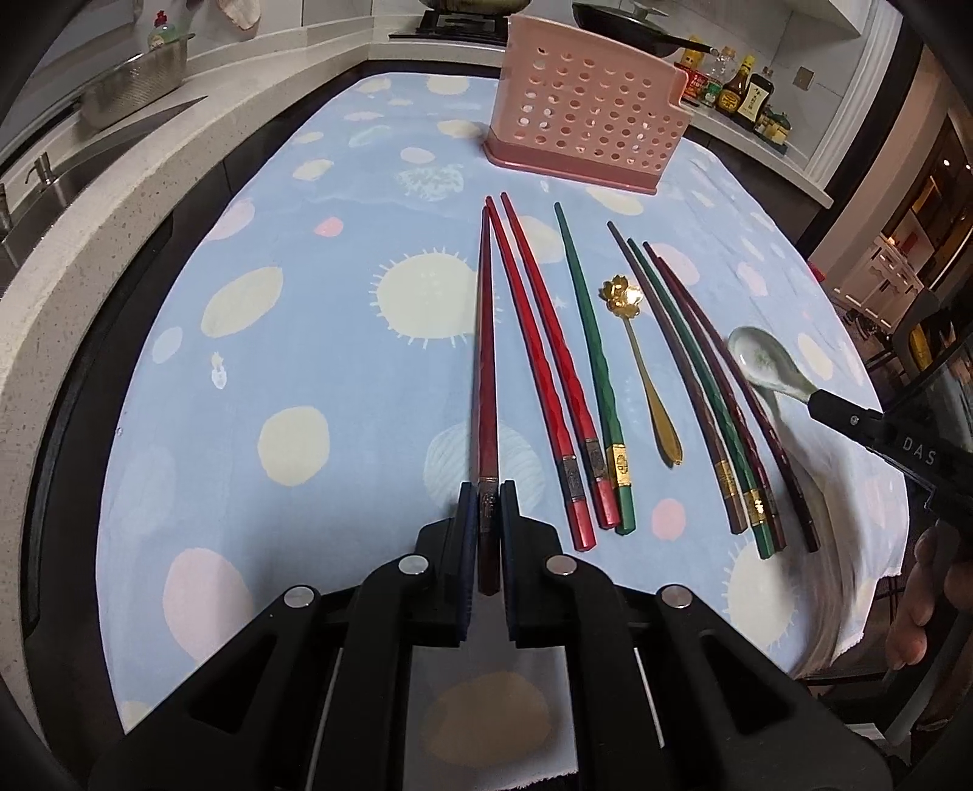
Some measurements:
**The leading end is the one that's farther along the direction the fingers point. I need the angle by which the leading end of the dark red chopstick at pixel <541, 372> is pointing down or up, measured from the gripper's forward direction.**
46° up.

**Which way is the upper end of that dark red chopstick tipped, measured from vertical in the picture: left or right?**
Left.

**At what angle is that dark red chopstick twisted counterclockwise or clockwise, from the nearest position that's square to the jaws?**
13° counterclockwise.

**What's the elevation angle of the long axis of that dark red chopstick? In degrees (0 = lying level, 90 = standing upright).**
1°.

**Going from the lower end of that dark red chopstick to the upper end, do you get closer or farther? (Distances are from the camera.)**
Farther.

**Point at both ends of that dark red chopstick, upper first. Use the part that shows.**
<487, 197> and <586, 550>

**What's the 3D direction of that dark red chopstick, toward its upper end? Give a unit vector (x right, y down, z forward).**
(-0.16, -0.87, 0.47)

